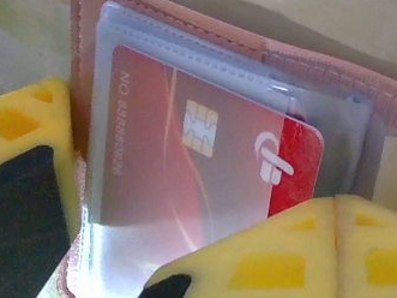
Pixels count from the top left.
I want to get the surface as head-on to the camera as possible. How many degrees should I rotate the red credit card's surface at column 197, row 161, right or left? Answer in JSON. {"turn": "right", "degrees": 44}
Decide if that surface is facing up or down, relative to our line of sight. Down.
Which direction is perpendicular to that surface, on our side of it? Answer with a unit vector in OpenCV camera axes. x=-0.65, y=0.34, z=-0.68
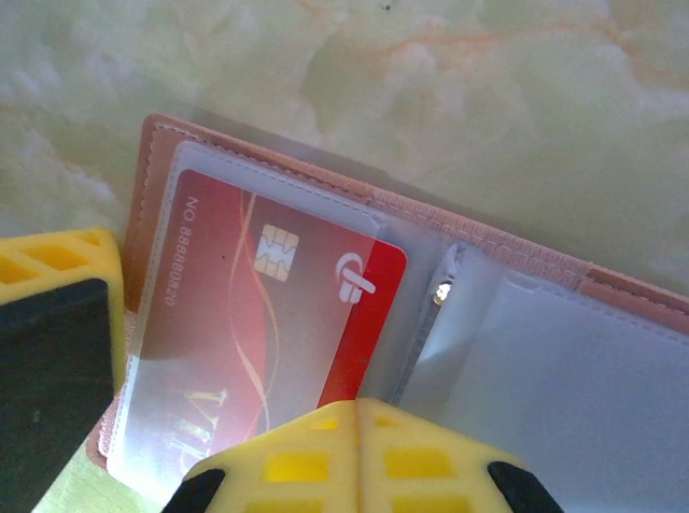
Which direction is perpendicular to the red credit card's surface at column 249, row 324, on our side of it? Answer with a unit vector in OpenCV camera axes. x=-0.28, y=0.15, z=-0.95
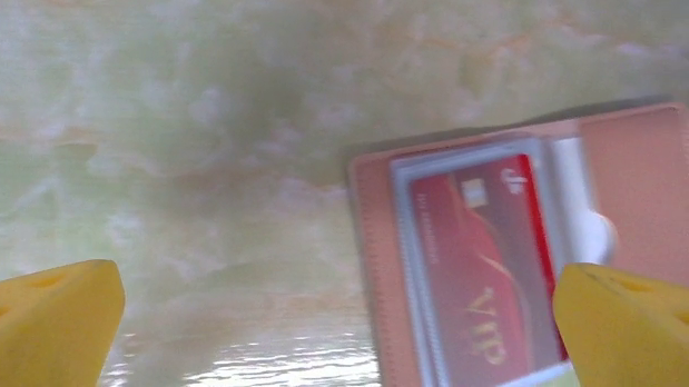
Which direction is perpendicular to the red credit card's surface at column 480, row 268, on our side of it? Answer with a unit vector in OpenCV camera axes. x=0.09, y=0.07, z=-0.99
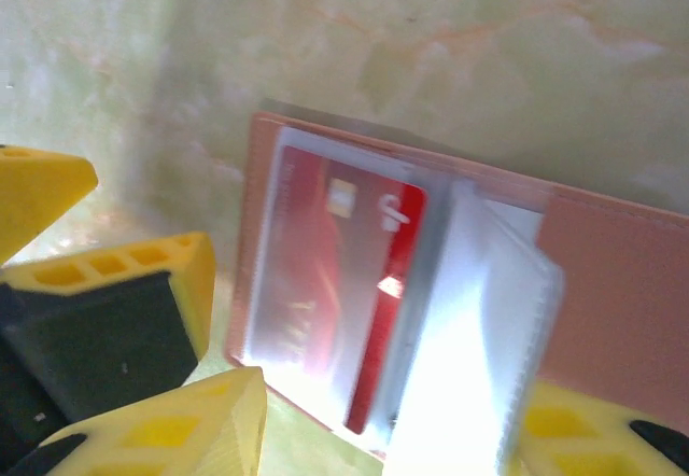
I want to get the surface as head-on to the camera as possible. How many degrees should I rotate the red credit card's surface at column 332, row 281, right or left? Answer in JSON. {"turn": "right", "degrees": 36}
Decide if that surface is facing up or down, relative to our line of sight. Down.
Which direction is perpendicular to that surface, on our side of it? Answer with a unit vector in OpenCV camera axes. x=-0.55, y=0.17, z=-0.82
